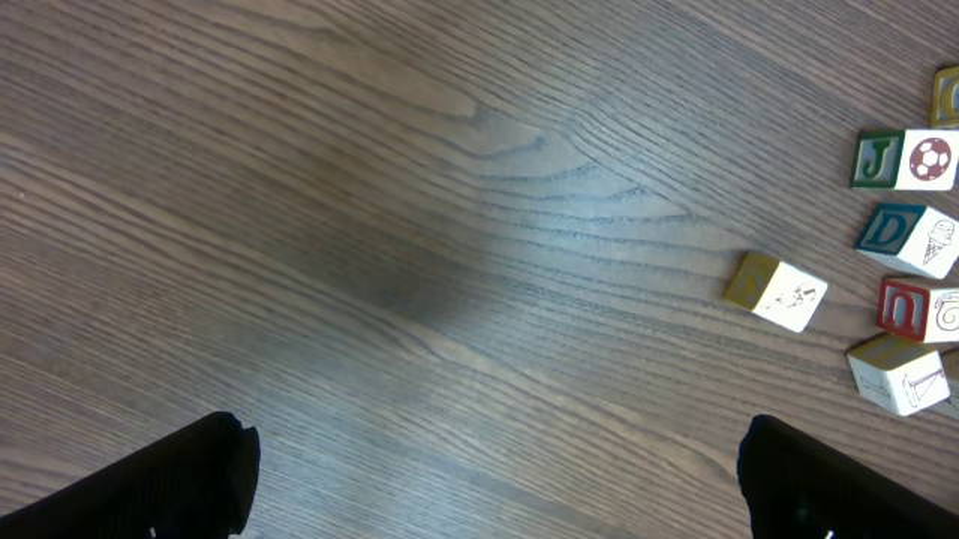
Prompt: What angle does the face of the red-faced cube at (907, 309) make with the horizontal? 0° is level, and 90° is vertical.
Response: 89 degrees.

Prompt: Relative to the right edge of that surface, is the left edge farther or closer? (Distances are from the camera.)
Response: Farther.

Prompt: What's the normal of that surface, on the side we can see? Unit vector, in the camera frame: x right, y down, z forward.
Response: [-1.00, -0.02, -0.08]

